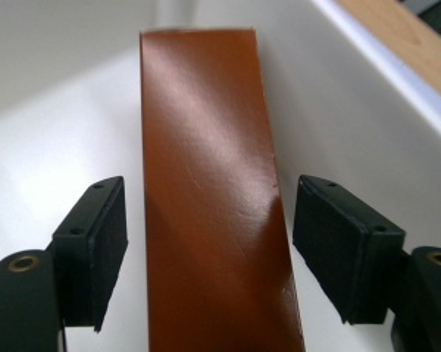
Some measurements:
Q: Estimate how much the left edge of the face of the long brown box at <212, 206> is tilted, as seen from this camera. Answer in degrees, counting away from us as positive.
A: -7
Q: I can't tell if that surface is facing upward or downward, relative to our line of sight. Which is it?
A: up
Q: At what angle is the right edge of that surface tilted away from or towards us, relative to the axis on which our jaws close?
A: away by 1°
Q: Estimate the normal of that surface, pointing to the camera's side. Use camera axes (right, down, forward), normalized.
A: [0.14, -0.27, -0.95]
